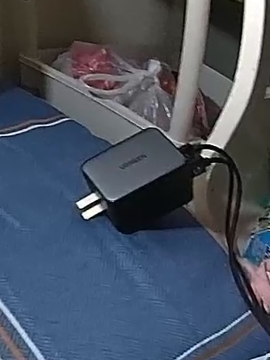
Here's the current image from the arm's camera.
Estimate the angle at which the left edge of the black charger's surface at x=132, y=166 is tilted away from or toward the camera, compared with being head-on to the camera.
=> 11° away from the camera.
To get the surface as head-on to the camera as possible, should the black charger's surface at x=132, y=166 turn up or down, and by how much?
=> Turn it 37° down.
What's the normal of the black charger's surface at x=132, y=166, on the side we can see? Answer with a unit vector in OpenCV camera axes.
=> x=-0.14, y=-0.58, z=-0.80
